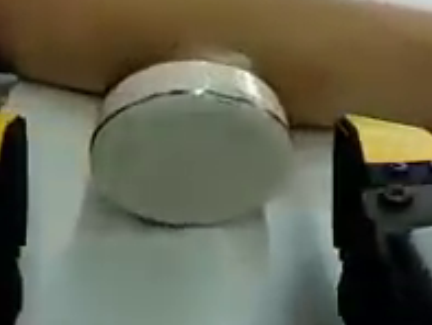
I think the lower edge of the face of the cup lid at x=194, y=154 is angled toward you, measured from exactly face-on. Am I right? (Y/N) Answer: N
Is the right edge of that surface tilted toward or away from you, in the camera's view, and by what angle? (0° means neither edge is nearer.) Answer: Away by 2 degrees.
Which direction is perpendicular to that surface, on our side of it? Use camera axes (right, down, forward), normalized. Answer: x=0.06, y=0.74, z=-0.67
